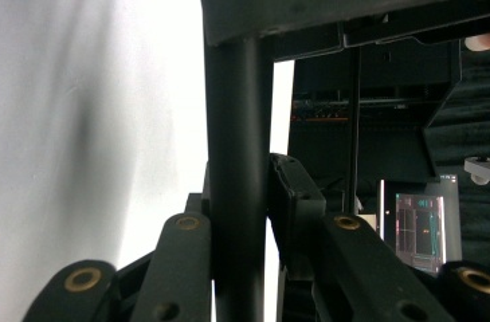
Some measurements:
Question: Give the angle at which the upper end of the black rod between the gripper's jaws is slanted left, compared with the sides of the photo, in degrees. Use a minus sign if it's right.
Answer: 0

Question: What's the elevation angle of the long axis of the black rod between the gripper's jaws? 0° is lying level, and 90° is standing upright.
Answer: 4°.

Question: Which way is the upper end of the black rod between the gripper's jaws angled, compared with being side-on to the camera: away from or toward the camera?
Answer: Toward.

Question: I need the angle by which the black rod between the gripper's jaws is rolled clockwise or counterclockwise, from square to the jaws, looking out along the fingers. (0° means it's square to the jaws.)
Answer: Counterclockwise by 1°.

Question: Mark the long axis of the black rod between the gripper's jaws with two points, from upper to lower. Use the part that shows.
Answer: [237, 39] and [239, 321]

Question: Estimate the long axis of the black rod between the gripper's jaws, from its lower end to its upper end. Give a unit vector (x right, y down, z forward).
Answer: (0.00, -0.97, -0.25)

